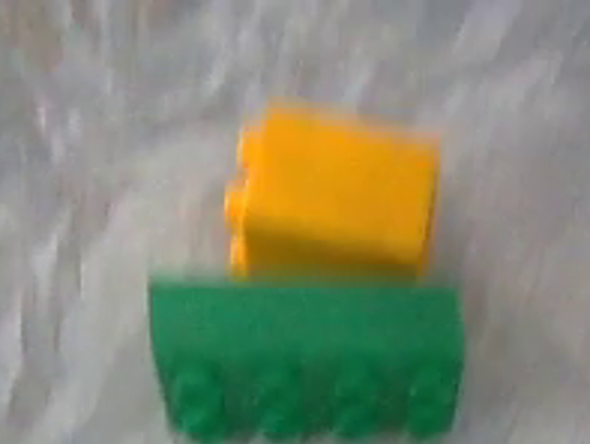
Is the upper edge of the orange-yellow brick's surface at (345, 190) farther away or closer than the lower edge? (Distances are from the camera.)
Farther away.
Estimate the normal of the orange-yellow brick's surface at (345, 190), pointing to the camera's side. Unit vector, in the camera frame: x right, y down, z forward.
[-0.02, -0.60, -0.80]
